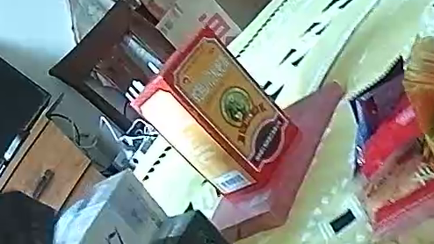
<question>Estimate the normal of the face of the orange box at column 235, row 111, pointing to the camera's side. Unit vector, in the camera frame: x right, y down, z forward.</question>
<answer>x=0.49, y=-0.27, z=-0.83</answer>
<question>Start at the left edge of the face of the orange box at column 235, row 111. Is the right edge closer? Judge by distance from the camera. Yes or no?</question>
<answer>no</answer>
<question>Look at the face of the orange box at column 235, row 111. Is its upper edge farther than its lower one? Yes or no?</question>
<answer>yes</answer>
